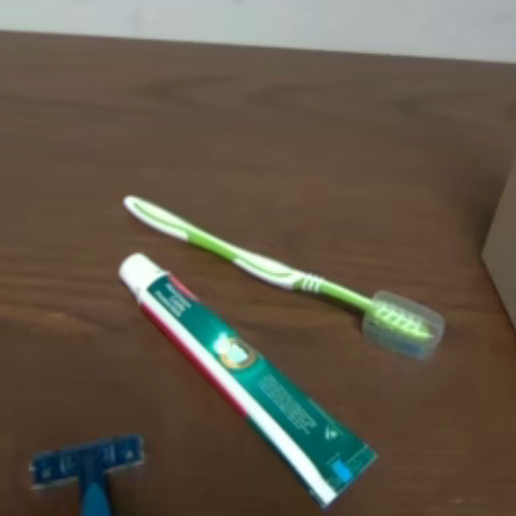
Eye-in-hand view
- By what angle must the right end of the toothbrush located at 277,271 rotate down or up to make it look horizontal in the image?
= turn it 23 degrees up
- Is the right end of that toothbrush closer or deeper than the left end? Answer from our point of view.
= closer
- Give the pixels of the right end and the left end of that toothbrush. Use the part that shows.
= 439,338 and 121,205
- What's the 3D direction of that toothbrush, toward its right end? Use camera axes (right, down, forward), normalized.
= [0.86, 0.35, -0.37]
